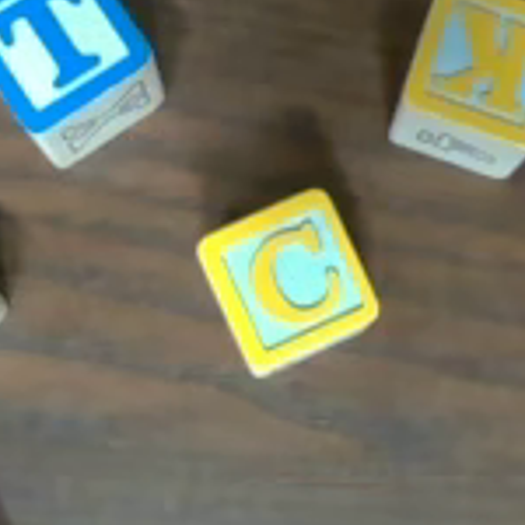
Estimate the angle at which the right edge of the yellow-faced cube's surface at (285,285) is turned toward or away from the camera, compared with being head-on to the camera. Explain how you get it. Normal (right, down, forward): (0.00, -0.12, -0.99)
Result: 1° away from the camera.
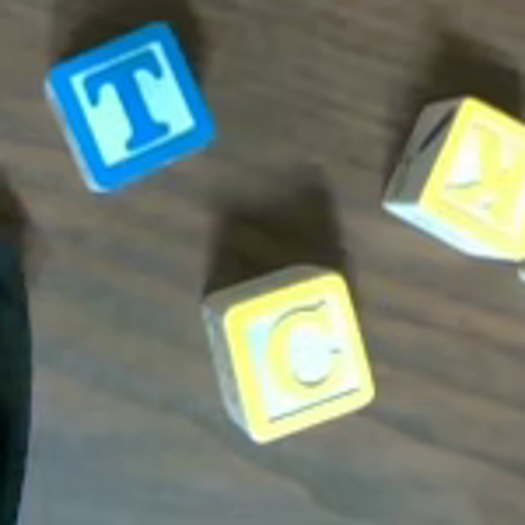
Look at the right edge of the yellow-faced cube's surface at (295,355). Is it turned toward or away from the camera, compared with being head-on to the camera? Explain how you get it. Normal (right, down, forward): (0.21, 0.08, -0.97)
Result: Away from the camera.
